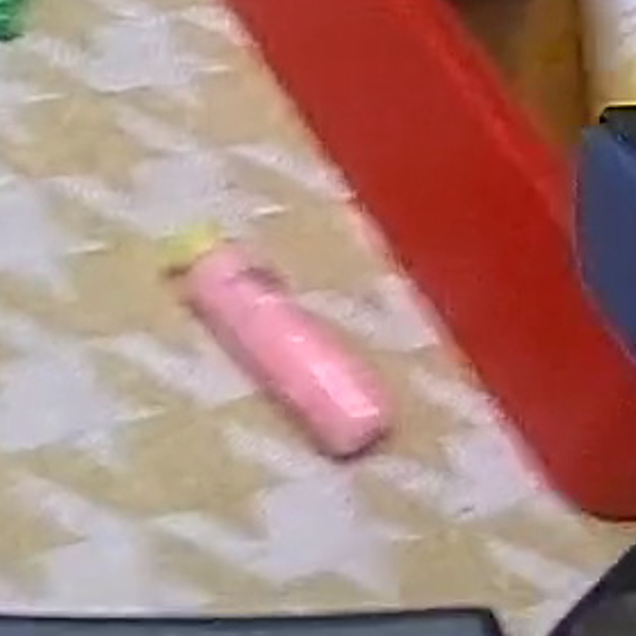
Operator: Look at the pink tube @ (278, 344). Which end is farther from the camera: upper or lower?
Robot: upper
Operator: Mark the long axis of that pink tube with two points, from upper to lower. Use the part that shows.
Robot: (185, 243) and (373, 445)
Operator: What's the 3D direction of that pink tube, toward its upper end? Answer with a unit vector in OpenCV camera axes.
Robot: [-0.66, -0.71, 0.26]
